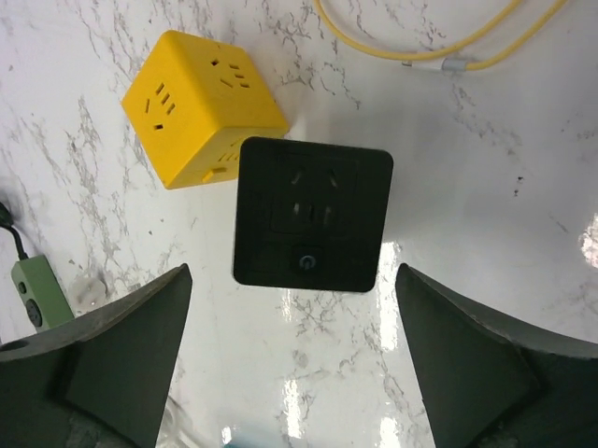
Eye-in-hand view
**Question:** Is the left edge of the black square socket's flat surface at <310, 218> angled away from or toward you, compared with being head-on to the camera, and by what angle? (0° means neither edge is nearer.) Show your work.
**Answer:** Normal (right, down, forward): x=0.05, y=0.24, z=-0.97
Result: Toward by 5 deg.

